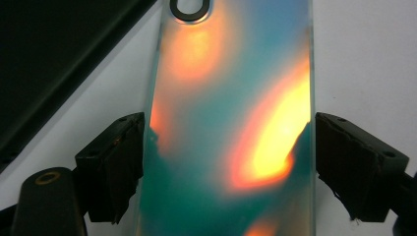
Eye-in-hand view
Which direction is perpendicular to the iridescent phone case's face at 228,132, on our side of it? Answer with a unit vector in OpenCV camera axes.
x=-0.04, y=-0.17, z=-0.98
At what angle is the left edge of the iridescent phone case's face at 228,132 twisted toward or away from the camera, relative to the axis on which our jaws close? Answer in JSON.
{"direction": "away", "degrees": 2}
